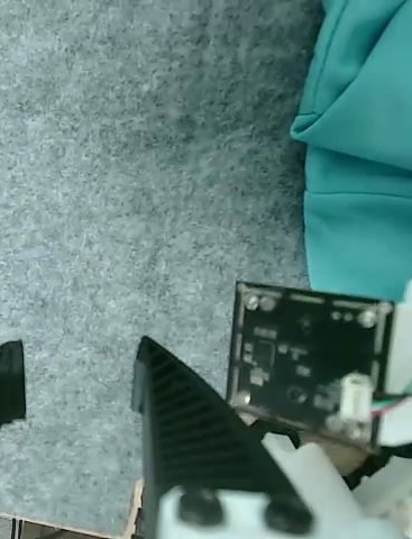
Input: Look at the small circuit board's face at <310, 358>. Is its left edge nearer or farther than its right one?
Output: farther
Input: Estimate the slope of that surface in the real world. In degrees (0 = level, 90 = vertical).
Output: 39 deg
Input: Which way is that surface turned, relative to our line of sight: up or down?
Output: down
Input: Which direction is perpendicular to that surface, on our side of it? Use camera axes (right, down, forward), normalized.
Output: [-0.45, 0.07, -0.89]
